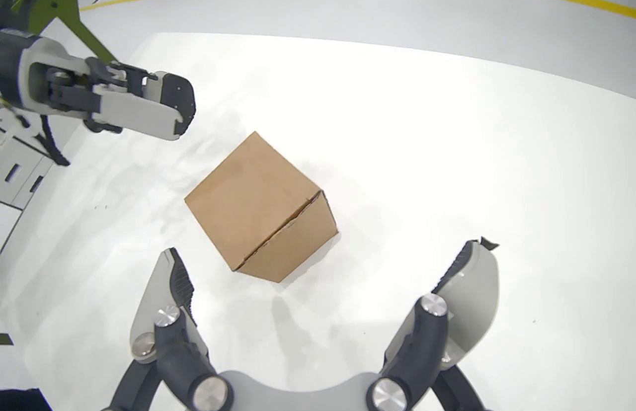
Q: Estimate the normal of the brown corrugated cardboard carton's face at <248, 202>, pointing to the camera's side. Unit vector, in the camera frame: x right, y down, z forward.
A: x=-0.24, y=-0.36, z=-0.90
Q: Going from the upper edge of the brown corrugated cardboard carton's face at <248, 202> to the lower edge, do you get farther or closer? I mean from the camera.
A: Closer
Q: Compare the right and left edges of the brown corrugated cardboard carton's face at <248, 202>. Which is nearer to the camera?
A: The right edge
